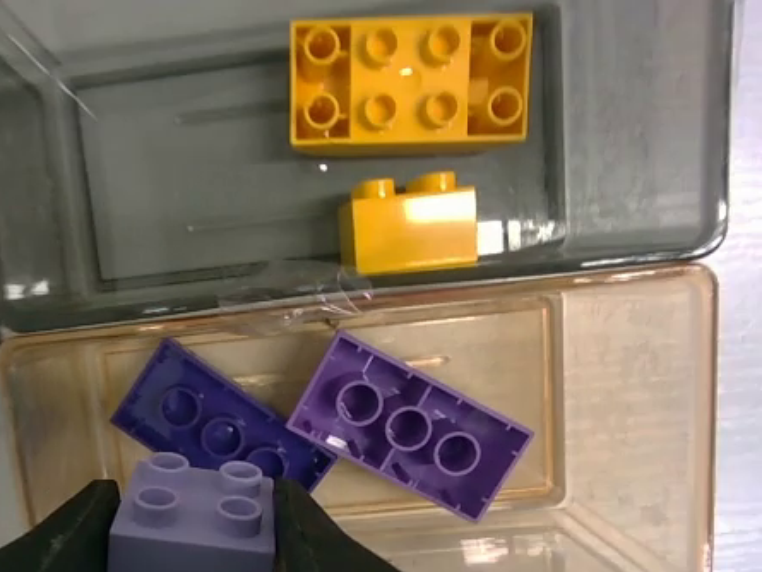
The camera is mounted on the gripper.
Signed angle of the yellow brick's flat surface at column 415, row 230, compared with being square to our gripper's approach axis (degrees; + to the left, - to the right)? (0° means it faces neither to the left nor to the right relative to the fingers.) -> 6
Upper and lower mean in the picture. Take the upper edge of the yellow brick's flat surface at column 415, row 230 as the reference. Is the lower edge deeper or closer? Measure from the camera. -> closer
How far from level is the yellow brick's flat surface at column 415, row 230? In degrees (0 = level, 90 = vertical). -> 5 deg
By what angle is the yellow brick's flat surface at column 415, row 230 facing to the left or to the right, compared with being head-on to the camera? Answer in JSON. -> {"direction": "right", "degrees": 11}
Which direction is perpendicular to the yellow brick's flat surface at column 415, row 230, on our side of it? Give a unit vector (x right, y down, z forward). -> [0.15, -0.07, -0.99]
